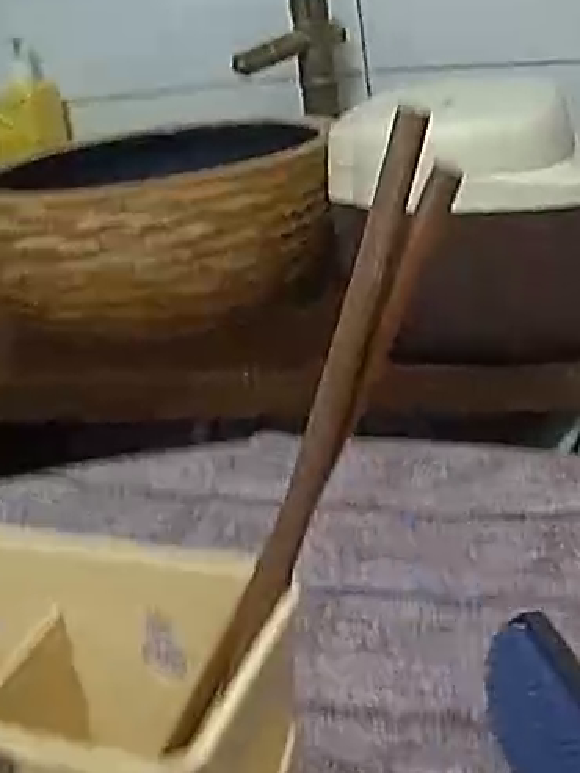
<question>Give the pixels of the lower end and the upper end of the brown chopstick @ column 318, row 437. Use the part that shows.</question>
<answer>column 195, row 758 and column 427, row 111</answer>
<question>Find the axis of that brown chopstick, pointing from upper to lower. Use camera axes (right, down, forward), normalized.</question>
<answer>[-0.32, 0.93, 0.19]</answer>
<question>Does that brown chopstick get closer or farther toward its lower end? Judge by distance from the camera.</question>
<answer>farther</answer>
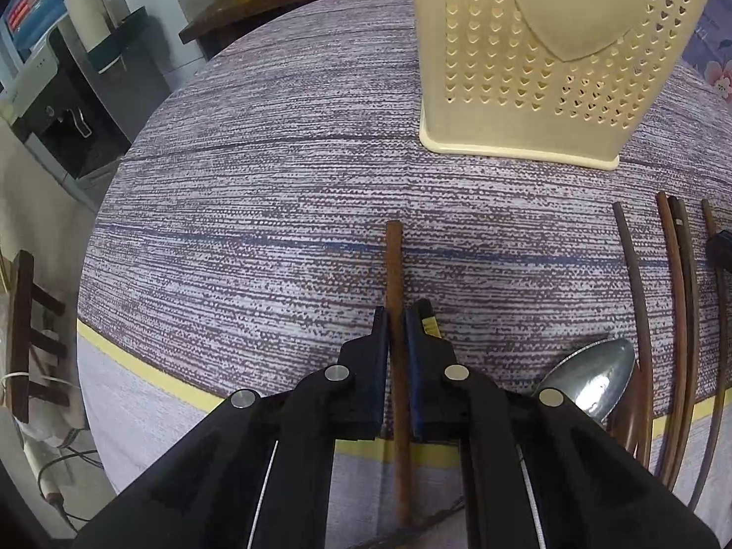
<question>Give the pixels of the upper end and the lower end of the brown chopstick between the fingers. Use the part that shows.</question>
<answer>column 391, row 220 and column 407, row 527</answer>
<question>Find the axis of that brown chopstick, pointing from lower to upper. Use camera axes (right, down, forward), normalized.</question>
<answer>[-0.01, -0.94, 0.33]</answer>
